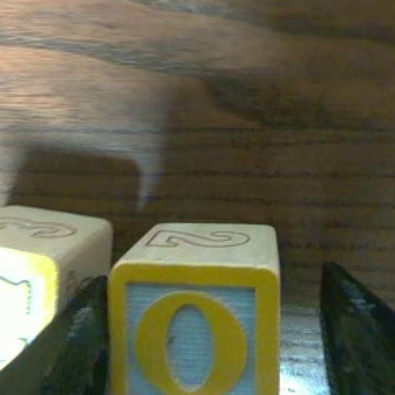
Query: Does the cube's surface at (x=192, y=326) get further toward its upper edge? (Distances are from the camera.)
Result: No.
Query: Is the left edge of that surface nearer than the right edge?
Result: No.
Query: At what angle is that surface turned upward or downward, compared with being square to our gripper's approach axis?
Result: 23 degrees upward.
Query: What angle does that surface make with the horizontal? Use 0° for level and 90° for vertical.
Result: 2 degrees.
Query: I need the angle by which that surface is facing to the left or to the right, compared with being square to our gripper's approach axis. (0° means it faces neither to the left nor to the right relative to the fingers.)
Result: 6 degrees to the left.
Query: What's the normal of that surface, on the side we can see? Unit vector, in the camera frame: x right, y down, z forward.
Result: [-0.12, 0.12, -0.98]
